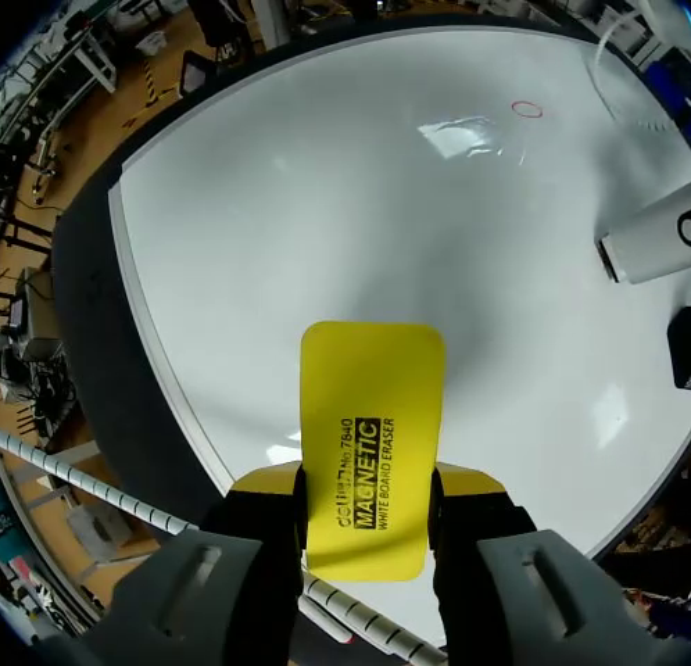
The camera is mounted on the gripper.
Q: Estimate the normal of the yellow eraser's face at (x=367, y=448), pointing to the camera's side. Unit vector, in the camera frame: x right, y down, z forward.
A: x=-0.08, y=-0.07, z=-0.99
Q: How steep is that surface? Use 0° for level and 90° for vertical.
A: 2 degrees
